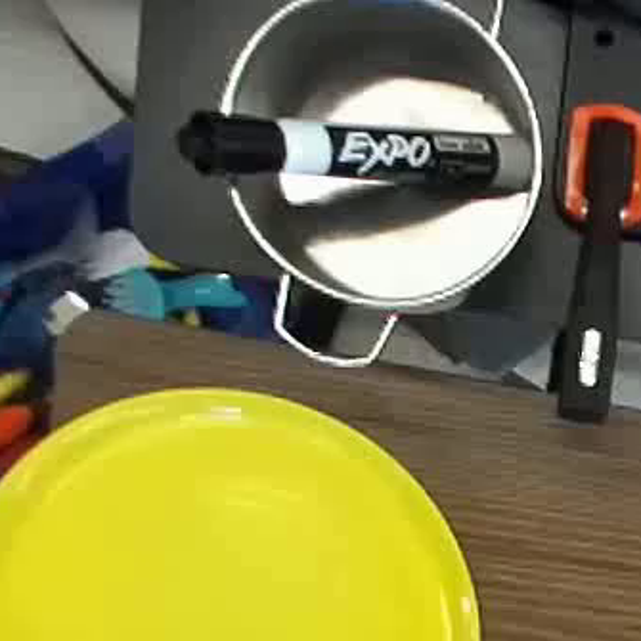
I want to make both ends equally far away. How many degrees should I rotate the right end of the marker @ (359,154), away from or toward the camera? Turn it toward the camera by 13°
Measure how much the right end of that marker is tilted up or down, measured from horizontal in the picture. Down by 5°
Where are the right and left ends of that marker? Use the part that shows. (527,167) and (179,139)
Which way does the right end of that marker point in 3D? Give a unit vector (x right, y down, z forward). (0.98, -0.03, 0.20)
